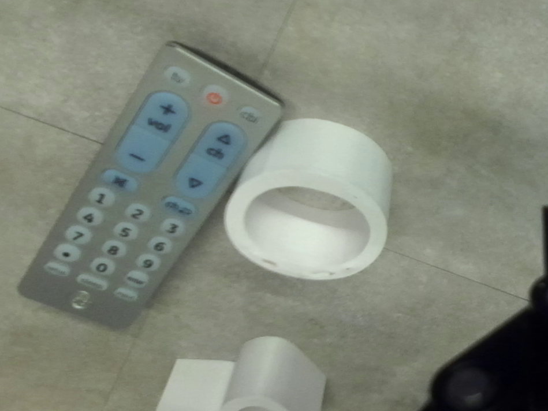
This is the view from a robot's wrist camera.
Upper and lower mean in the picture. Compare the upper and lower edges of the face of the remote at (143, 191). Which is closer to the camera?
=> The upper edge
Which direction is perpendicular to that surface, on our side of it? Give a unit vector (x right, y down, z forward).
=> (-0.20, 0.58, -0.79)
